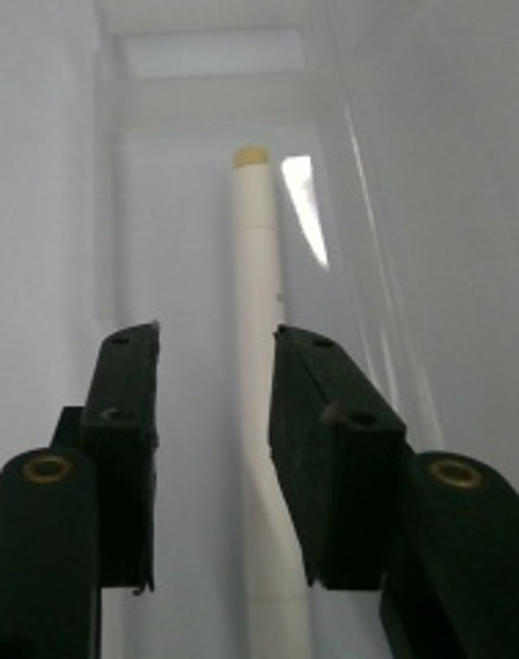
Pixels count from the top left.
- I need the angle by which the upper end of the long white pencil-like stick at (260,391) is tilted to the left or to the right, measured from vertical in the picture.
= 3° left.
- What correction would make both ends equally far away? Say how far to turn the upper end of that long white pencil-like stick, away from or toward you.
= Turn it 18° toward me.
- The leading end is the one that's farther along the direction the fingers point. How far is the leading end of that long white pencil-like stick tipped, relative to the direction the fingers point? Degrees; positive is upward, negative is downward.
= 50
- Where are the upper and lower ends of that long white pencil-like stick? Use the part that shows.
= (248,146) and (271,658)
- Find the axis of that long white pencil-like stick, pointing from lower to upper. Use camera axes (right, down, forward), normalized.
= (-0.04, -0.93, 0.37)
